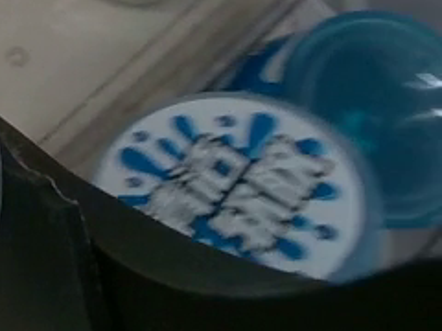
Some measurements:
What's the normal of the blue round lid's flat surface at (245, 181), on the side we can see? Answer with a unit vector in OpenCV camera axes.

[-0.05, -0.55, -0.84]

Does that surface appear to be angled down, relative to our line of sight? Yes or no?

No.

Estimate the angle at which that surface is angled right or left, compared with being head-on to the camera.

Left by 2 degrees.

